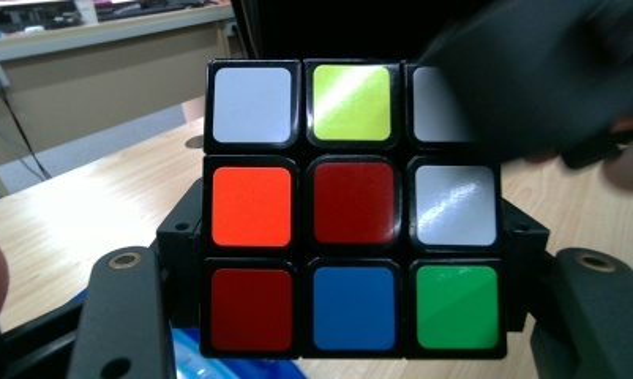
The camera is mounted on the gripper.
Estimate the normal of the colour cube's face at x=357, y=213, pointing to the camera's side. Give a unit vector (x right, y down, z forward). x=0.00, y=-0.07, z=-1.00
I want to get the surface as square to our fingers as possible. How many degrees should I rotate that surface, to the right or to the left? turn it right by 3°
